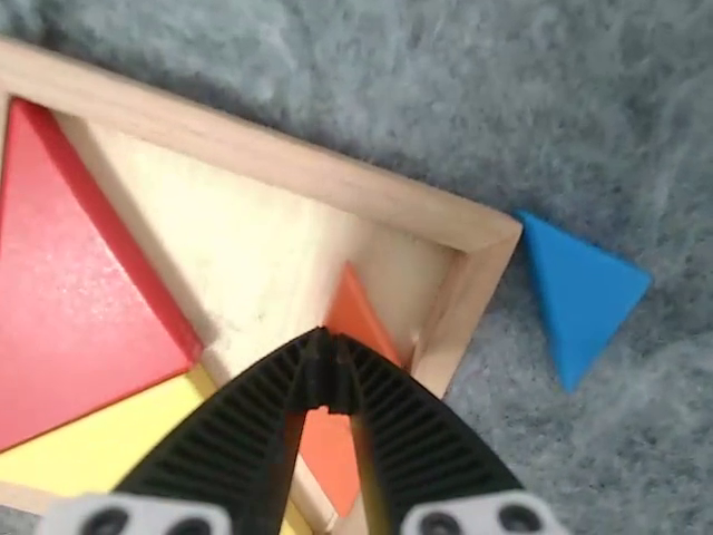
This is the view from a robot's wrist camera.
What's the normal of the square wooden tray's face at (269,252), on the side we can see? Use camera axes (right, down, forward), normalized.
(-0.02, 0.38, -0.92)

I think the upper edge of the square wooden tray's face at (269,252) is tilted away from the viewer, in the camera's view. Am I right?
nope

